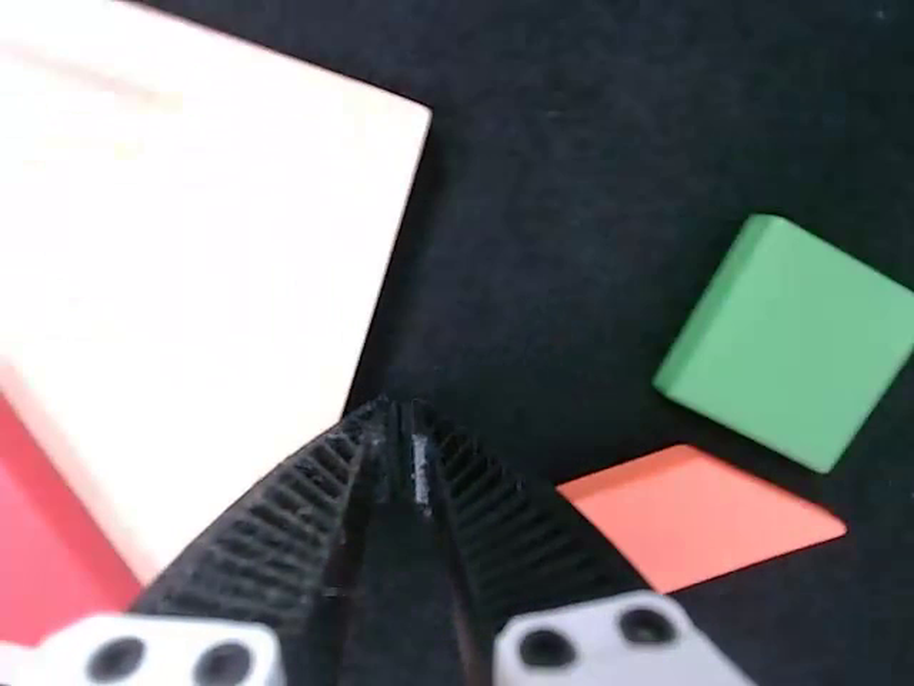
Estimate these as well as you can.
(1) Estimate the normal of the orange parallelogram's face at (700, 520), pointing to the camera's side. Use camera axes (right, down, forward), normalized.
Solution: x=0.08, y=0.23, z=-0.97
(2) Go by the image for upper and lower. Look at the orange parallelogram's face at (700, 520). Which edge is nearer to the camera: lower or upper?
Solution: Upper.
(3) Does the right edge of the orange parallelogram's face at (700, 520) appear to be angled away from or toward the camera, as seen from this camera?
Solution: Away.
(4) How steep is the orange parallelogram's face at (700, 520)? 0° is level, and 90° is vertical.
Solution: 2 degrees.
